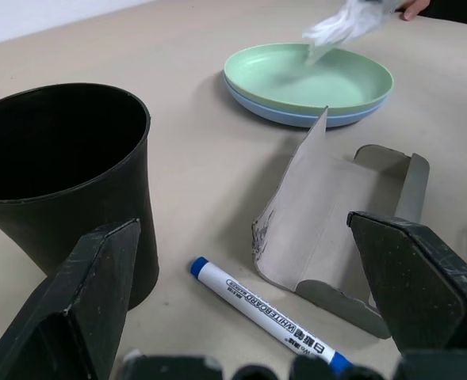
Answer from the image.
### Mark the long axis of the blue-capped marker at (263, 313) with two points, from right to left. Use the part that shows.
(347, 372) and (192, 263)

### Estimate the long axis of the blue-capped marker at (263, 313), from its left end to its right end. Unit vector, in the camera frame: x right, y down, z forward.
[0.81, 0.43, -0.39]

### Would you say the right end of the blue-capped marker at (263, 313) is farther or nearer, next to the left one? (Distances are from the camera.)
nearer

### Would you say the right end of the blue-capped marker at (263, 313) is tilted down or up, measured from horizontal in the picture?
down

